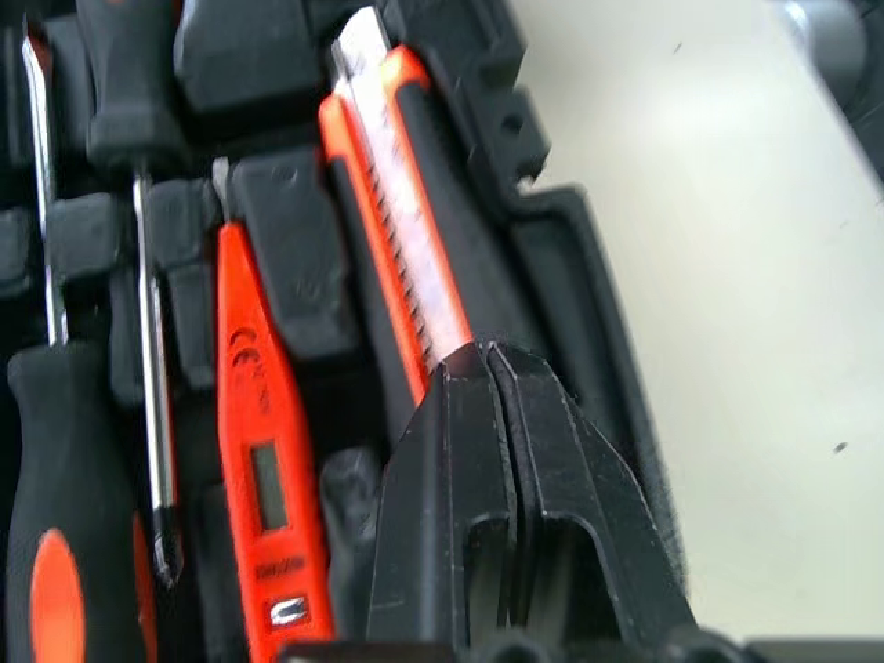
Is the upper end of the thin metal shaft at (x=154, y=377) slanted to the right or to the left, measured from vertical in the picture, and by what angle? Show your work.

Ends: upper (x=139, y=173); lower (x=171, y=585)
Result: 5° to the left

